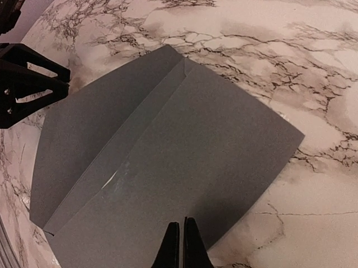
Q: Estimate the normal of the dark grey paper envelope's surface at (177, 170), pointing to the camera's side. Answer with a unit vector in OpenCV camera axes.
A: x=-0.30, y=-0.29, z=-0.91
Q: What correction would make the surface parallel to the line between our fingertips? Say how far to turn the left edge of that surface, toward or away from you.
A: Turn it 18° toward me.
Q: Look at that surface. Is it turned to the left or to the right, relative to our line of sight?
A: Left.
